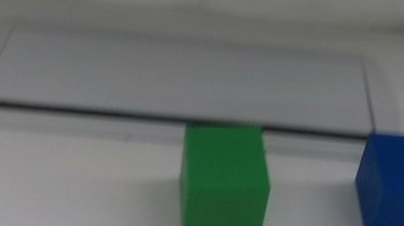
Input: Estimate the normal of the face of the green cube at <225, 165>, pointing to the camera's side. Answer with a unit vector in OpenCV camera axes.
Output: (0.03, -0.77, -0.64)
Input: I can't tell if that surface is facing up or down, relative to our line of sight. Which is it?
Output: up
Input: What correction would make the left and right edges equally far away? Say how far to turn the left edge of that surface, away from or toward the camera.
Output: turn it away from the camera by 4 deg
